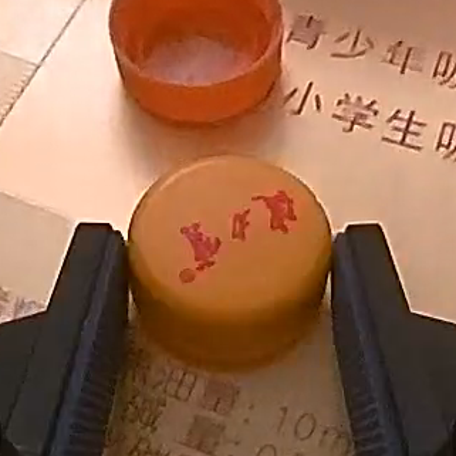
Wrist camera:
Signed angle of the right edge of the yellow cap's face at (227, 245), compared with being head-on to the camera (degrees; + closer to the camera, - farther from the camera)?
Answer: -2
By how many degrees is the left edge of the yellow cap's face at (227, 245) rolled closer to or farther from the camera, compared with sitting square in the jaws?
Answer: Closer by 2 deg
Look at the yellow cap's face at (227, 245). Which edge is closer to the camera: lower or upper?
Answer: Lower
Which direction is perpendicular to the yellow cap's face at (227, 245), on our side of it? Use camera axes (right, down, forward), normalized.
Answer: [0.03, -0.43, -0.90]
